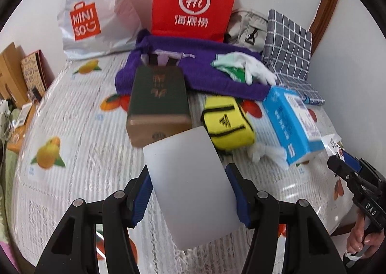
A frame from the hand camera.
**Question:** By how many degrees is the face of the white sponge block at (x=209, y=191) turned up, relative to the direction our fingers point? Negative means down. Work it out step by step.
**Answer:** Normal (right, down, forward): [0.14, -0.38, -0.92]
Fingers: [-0.03, -0.32, 0.95]
Result: 41

